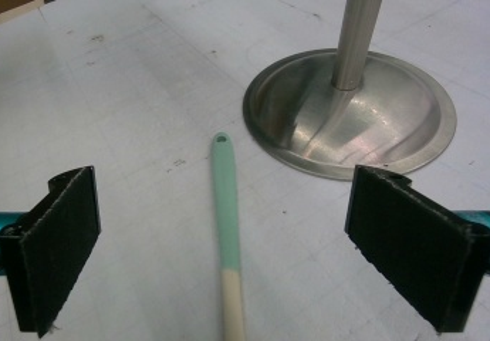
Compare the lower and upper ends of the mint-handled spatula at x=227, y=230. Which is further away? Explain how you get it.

Ends: upper x=220, y=132; lower x=236, y=340
Axis, lower to upper (right, down, forward): [-0.10, -0.79, 0.61]
Result: upper

